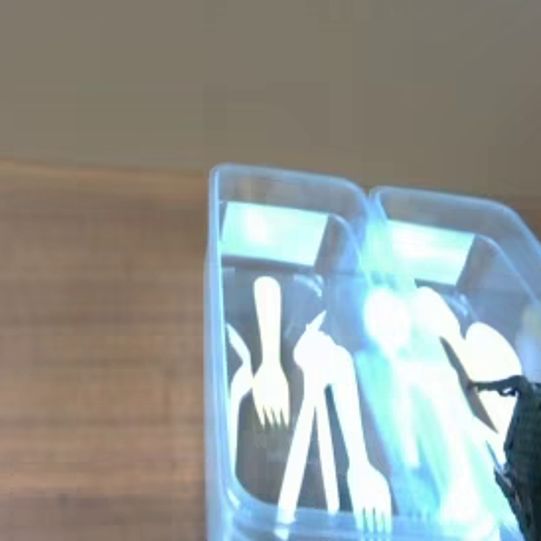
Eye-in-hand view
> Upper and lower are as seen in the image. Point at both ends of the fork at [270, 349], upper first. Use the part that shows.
[267, 277] and [272, 425]
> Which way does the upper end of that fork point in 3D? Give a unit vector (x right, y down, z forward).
x=-0.02, y=-0.62, z=0.79
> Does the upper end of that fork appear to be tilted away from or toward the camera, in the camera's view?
away from the camera
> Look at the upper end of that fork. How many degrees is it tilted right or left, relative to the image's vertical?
2° left
